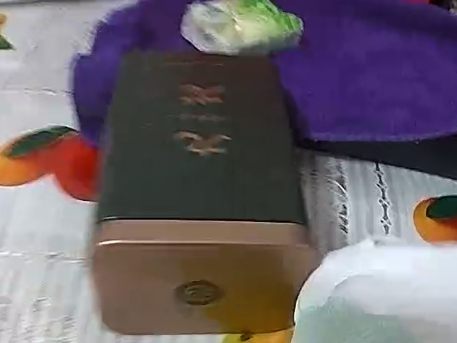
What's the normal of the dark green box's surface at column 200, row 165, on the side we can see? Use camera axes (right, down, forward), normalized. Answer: (0.12, -0.70, -0.70)
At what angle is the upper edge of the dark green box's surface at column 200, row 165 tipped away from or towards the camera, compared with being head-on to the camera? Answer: away from the camera by 45°
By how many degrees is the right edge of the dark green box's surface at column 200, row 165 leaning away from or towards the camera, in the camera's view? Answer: away from the camera by 6°
